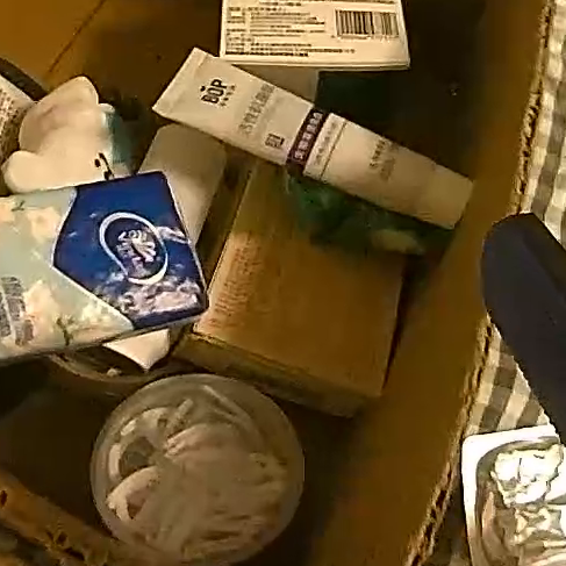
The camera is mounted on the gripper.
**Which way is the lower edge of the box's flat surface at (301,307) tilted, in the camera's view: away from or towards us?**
Towards.

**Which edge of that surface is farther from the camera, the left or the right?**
Right.

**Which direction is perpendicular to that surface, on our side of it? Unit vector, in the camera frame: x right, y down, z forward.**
[0.18, -0.39, -0.90]

